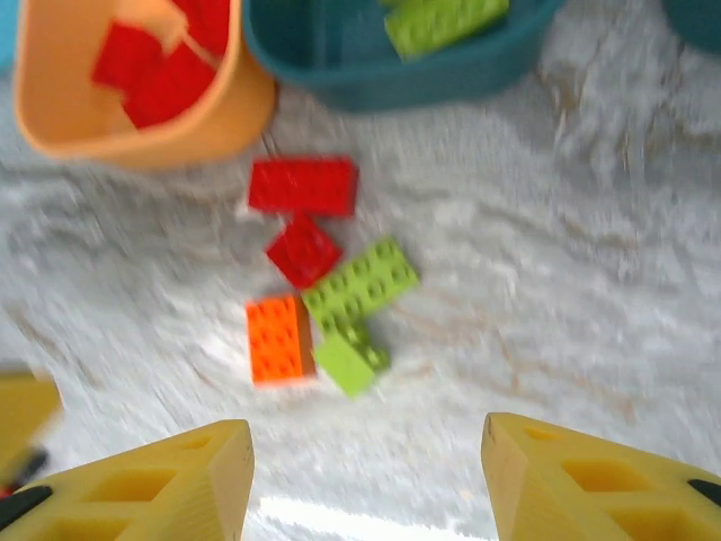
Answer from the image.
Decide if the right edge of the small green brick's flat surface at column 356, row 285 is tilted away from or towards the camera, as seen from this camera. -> Towards the camera.
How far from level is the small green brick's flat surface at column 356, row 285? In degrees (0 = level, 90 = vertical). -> 1°.
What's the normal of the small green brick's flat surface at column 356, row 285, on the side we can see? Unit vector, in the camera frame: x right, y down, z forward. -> x=-0.32, y=-0.14, z=-0.94
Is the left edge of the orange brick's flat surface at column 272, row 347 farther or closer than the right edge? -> Farther.
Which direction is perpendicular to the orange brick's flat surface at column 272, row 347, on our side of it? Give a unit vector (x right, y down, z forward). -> x=-0.30, y=-0.11, z=-0.95
